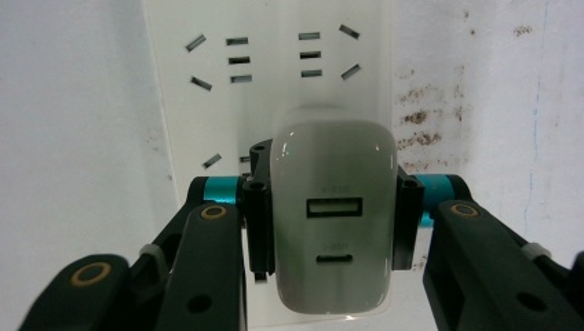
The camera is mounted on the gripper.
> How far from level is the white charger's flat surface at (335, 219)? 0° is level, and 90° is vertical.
3°
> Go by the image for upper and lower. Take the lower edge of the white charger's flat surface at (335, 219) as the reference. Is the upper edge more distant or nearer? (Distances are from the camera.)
Nearer
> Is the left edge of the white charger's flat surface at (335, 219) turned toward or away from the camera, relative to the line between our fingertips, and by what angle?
1° away
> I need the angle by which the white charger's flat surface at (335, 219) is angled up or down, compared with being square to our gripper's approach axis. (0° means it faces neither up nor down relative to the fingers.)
5° up
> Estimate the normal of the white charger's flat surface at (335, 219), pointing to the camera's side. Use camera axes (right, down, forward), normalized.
x=0.00, y=0.22, z=-0.98
